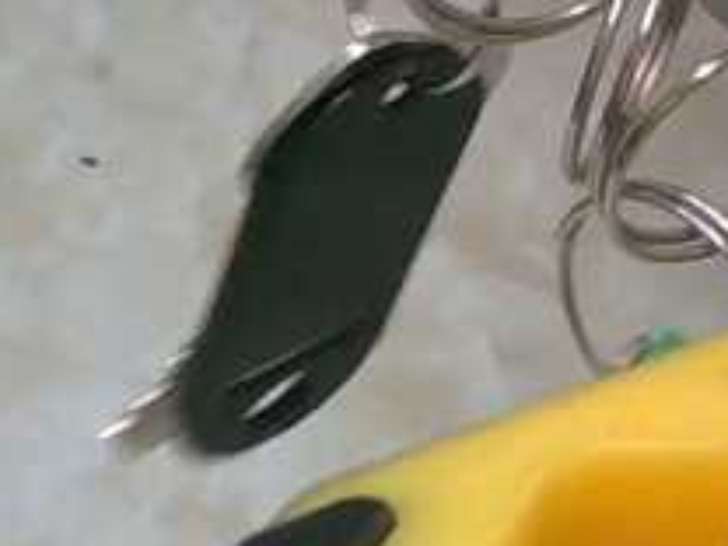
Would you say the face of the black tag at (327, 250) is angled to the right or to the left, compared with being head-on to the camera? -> right
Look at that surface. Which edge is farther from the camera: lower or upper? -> lower
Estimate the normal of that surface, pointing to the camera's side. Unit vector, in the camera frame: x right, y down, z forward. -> [0.48, 0.62, -0.63]
